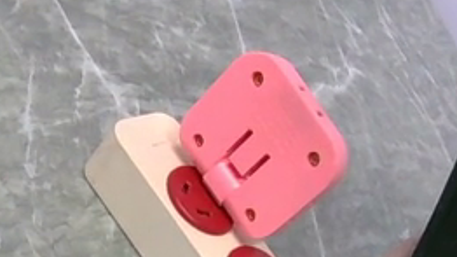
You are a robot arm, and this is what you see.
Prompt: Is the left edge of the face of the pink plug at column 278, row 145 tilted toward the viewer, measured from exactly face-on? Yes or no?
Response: No

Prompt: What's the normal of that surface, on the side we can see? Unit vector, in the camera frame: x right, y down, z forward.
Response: (-0.38, 0.00, -0.92)

